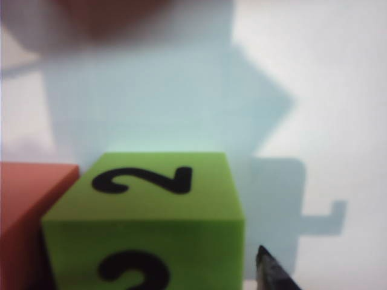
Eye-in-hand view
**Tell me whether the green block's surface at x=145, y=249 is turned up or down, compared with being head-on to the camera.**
Down

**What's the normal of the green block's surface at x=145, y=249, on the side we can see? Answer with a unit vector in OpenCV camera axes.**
(0.00, 0.32, -0.95)

